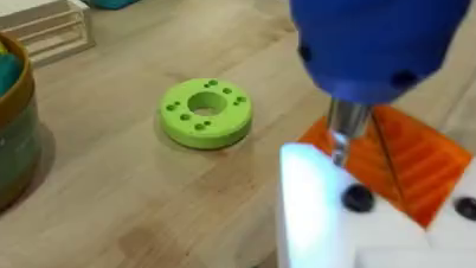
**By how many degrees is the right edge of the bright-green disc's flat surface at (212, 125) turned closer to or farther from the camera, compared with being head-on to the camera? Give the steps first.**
Normal (right, down, forward): [0.05, -0.72, -0.69]
Result: 1° farther from the camera

